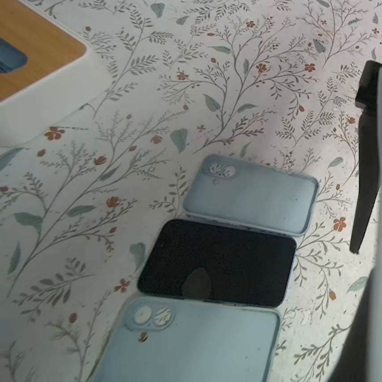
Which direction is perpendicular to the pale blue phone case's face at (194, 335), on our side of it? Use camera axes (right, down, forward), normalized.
(-0.21, -0.33, -0.92)

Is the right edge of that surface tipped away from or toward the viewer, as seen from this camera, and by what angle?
toward the viewer by 11 degrees

